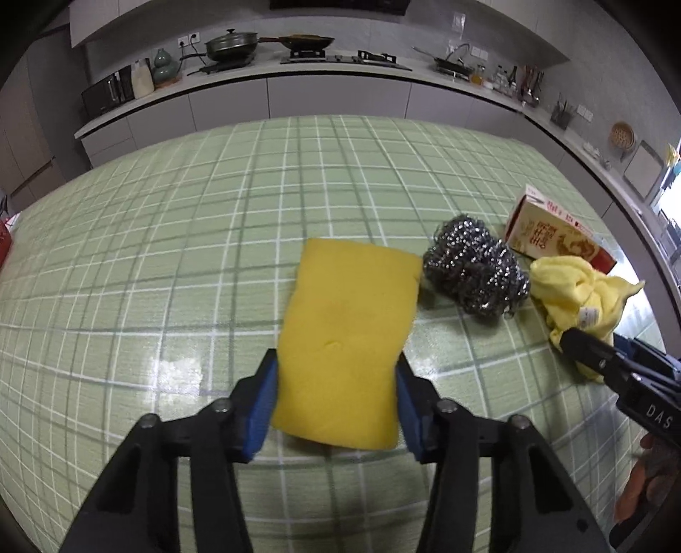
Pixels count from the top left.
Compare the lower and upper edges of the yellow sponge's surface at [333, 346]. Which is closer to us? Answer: the lower edge
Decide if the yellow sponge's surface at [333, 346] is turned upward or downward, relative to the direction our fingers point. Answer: upward
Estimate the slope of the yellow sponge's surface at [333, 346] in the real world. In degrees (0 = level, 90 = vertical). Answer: 6 deg
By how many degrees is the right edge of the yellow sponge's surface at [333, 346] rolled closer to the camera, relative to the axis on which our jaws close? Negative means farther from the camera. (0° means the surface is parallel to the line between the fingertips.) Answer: 3
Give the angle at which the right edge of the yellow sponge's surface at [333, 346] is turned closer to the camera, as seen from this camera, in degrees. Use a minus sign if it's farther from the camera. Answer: 1
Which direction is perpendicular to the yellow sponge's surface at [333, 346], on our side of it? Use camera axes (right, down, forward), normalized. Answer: [0.00, -0.53, -0.85]
